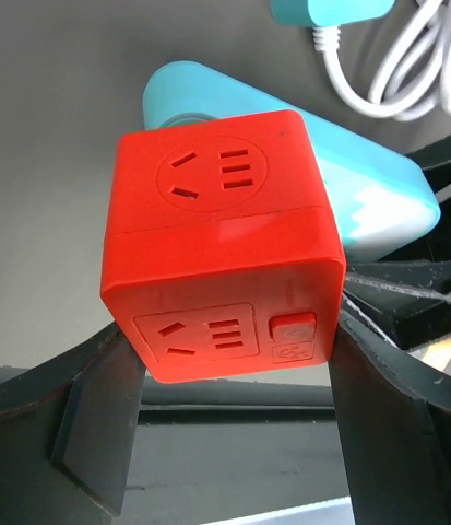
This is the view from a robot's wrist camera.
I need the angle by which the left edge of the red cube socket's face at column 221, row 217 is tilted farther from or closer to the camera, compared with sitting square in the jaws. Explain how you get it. Normal (right, down, forward): (-0.08, -0.54, -0.84)
Line between the fingertips: (1.00, 0.00, -0.04)
Result: 3 deg farther from the camera.
